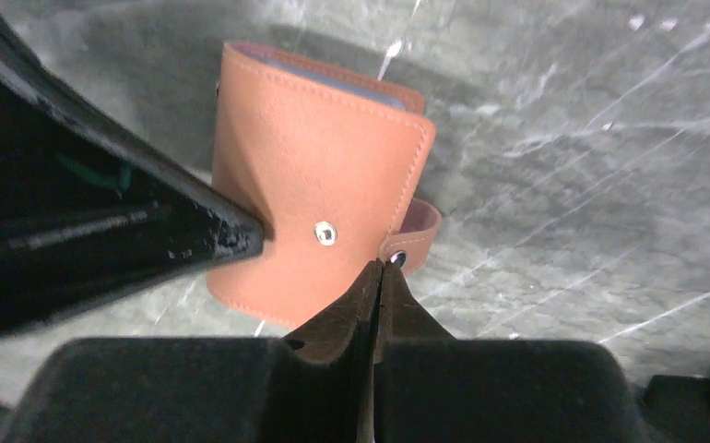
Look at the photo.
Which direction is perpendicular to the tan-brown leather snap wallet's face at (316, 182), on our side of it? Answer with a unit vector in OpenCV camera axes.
x=-0.24, y=0.45, z=-0.86

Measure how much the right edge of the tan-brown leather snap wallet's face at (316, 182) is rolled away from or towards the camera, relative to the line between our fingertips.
Towards the camera by 8°.

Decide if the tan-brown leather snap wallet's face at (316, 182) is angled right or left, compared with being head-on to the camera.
Left.

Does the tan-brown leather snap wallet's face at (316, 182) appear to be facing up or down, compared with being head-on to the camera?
Down.

